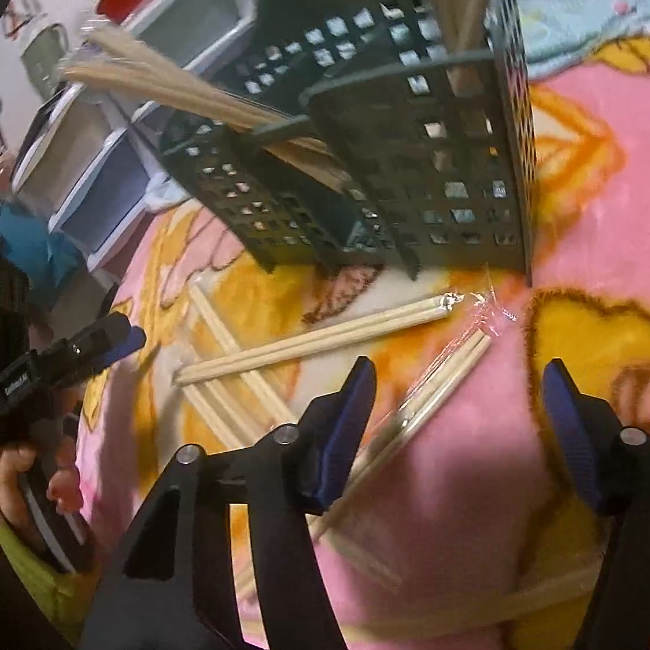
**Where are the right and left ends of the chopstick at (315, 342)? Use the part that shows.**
(459, 302) and (173, 378)

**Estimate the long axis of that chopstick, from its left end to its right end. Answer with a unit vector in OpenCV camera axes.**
x=0.85, y=-0.25, z=-0.46

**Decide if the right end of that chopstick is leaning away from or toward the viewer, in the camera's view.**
Toward

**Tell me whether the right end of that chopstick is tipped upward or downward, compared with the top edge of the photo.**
Up

